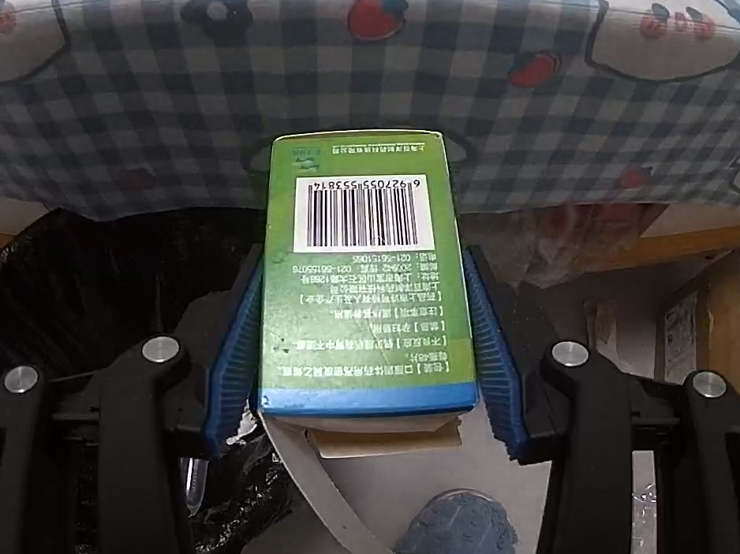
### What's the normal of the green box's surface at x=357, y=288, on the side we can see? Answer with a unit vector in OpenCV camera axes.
[0.03, -0.37, -0.93]

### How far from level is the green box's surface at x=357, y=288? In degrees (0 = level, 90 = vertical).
2 deg

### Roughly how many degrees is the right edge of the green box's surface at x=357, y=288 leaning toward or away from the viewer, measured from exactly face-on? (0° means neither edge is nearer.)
away by 1 deg

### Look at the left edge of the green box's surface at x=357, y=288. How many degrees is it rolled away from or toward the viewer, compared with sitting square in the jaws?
toward by 2 deg

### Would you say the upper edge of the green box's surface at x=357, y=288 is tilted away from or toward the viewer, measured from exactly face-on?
away

